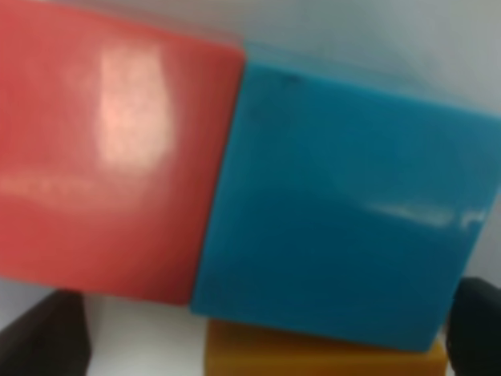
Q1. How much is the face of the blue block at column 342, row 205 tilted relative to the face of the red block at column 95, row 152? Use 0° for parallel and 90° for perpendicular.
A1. 1 degree

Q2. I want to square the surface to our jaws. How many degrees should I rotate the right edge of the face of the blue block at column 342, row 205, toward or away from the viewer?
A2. turn it away from the viewer by 1 degree

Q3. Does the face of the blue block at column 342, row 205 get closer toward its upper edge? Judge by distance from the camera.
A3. yes

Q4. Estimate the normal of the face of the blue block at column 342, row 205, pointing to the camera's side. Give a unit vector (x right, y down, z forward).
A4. [0.02, 0.32, -0.95]

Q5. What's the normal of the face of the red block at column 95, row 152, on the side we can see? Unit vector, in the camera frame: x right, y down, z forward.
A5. [0.04, 0.32, -0.95]

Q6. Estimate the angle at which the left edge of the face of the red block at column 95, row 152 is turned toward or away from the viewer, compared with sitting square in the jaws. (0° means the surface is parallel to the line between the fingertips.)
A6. 0 degrees

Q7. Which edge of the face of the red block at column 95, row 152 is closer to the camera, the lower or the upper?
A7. the upper edge

